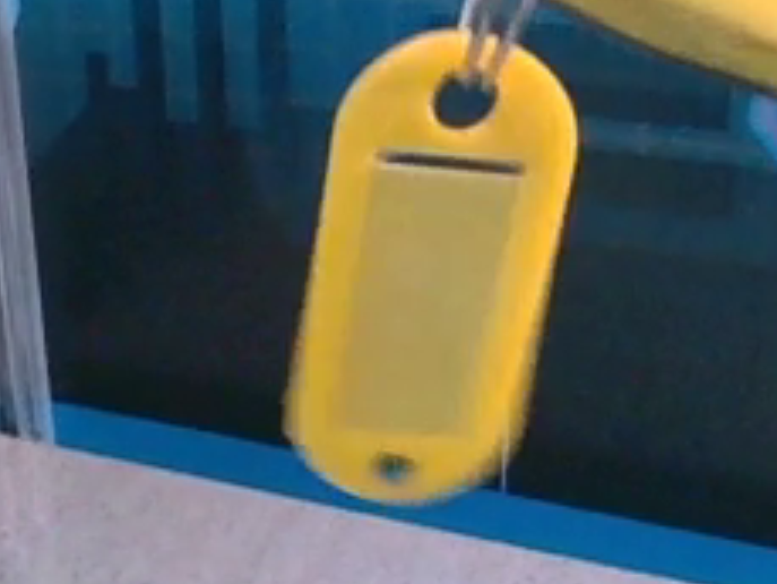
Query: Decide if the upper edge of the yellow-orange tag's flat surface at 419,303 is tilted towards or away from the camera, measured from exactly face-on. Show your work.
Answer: Normal (right, down, forward): [-0.18, 0.57, -0.80]
Result: towards the camera
